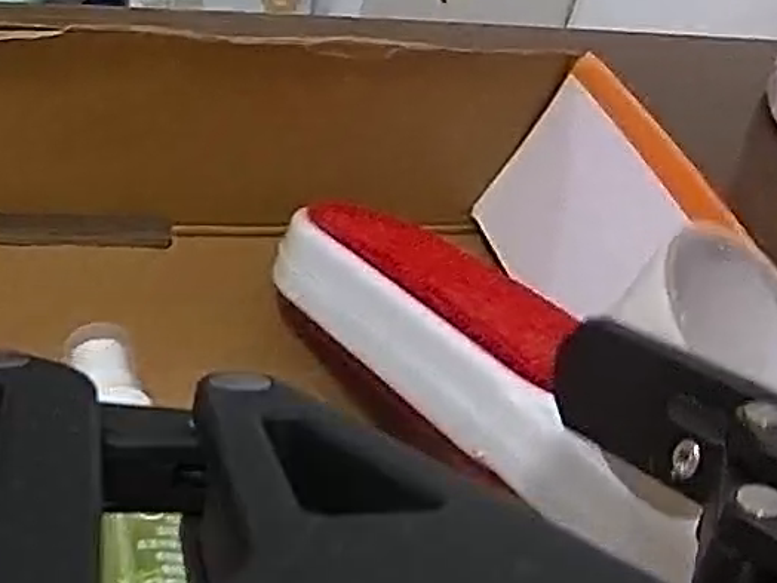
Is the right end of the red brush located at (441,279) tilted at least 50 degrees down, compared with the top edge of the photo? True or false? false
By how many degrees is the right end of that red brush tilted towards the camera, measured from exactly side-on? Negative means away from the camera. 38
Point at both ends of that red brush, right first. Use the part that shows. (567,360) and (312,199)
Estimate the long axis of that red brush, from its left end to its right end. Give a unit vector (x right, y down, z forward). (0.65, 0.42, -0.63)
